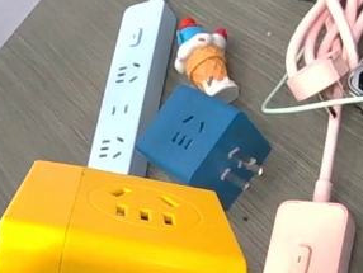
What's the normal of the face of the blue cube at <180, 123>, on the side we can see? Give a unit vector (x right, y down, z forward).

x=-0.46, y=-0.45, z=-0.76

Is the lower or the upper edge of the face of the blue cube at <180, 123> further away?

the upper edge

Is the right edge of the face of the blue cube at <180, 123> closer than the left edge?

yes

